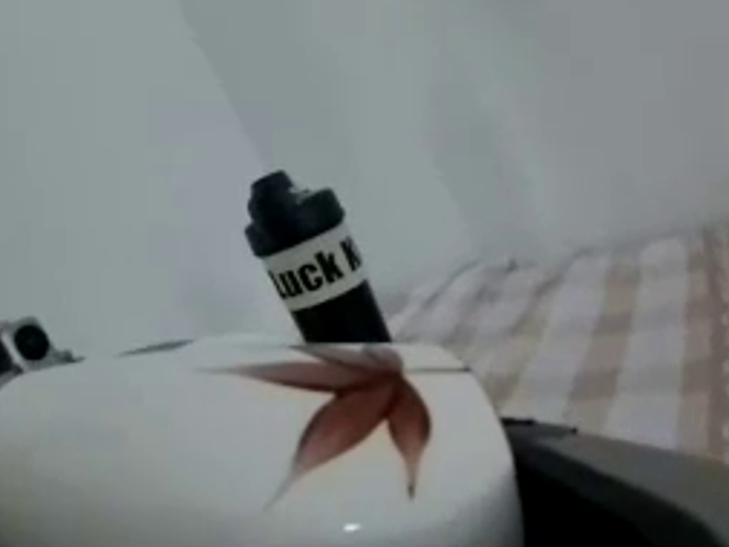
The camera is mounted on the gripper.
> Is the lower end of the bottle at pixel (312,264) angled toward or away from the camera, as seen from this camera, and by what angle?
12 degrees away from the camera
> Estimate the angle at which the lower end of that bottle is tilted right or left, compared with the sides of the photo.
27 degrees right
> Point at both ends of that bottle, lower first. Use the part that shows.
(359,355) and (266,175)
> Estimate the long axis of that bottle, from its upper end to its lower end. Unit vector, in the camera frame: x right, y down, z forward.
(0.43, 0.87, 0.26)
